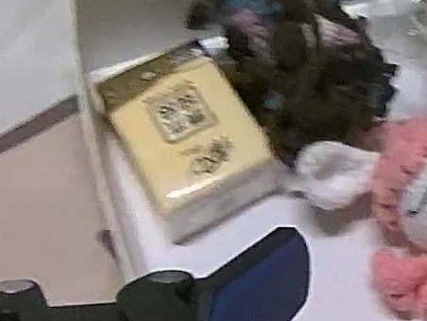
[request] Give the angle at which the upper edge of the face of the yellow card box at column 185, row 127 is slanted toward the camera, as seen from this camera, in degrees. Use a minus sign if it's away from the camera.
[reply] -35
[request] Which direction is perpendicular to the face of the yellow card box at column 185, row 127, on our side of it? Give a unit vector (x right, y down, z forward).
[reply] (-0.07, -0.53, -0.85)
